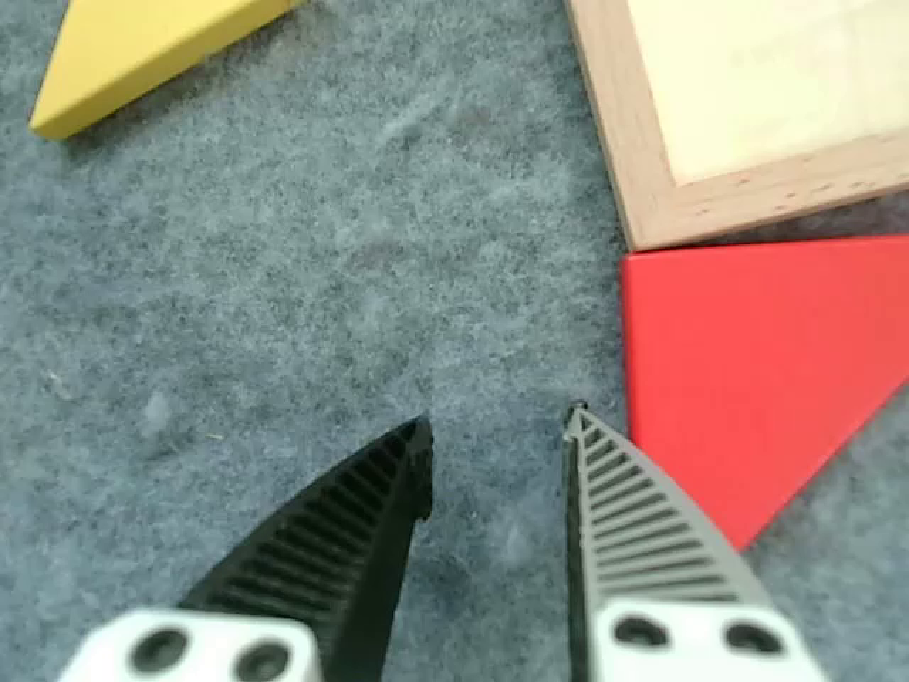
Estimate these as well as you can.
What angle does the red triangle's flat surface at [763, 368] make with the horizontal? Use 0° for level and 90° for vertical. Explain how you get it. Normal (right, down, forward): [-0.17, -0.04, -0.99]
Up: [-0.16, -0.03, -0.99]
Result: 1 degree
